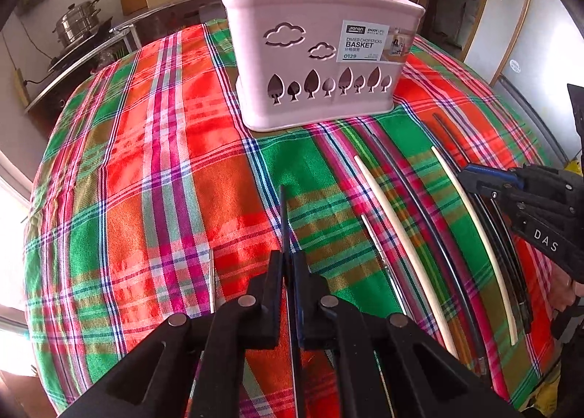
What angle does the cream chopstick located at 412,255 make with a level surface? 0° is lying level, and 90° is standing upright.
1°

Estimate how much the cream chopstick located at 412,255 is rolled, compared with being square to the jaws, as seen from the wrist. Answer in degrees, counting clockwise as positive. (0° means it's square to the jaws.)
-28

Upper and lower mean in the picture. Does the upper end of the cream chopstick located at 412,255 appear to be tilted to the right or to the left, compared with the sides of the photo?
To the left

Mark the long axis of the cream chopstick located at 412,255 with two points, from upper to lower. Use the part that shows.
355,155 and 454,359

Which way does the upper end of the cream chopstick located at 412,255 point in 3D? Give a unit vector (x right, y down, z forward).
x=-0.37, y=-0.85, z=0.38

